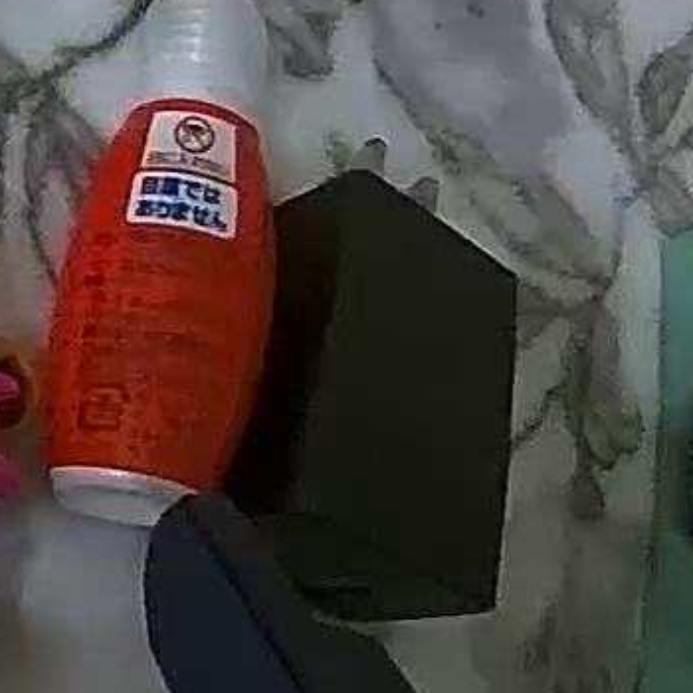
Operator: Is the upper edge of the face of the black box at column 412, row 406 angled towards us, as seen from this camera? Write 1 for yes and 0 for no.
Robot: 0
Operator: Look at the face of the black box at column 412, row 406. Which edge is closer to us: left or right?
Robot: Left
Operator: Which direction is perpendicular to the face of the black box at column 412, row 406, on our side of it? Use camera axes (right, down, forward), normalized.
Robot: x=0.68, y=-0.25, z=-0.69
